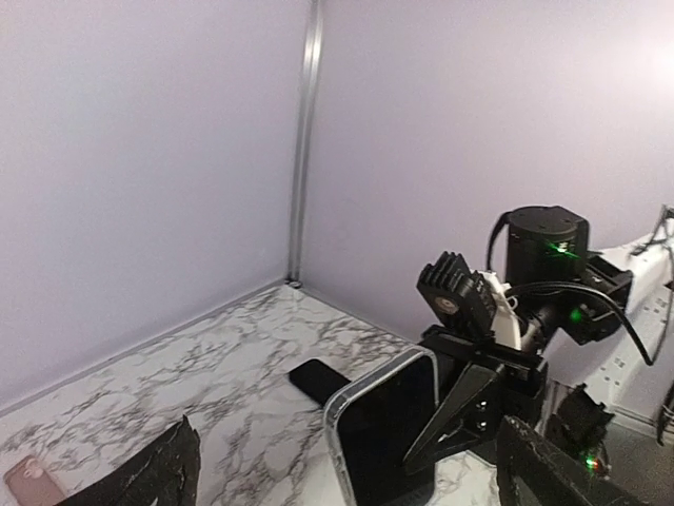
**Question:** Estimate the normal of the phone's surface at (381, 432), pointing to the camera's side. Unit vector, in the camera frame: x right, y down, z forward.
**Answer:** [0.48, 0.08, -0.87]

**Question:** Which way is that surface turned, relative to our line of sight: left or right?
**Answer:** Right

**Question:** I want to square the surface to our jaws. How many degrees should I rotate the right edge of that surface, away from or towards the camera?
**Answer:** Turn it 30 deg towards the camera

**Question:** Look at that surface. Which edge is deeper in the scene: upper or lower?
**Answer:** The lower edge

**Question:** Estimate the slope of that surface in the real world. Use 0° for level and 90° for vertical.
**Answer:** 70 deg

